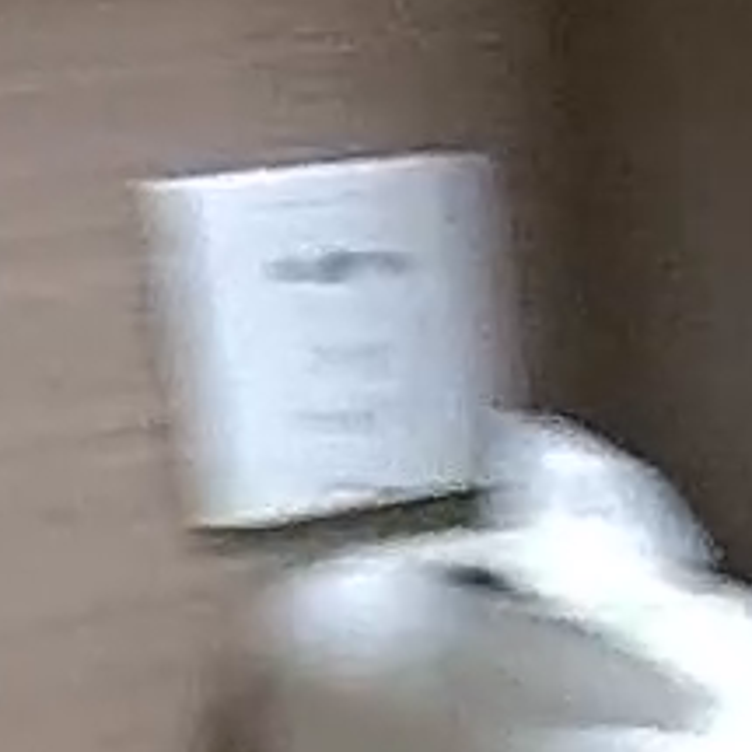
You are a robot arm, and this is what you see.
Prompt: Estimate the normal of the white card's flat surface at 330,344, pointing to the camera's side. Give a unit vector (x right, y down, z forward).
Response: [0.52, 0.12, -0.85]

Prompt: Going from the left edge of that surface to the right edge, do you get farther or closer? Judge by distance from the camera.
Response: Farther.

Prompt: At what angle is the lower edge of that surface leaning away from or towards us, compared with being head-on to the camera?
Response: 7 degrees away from us.

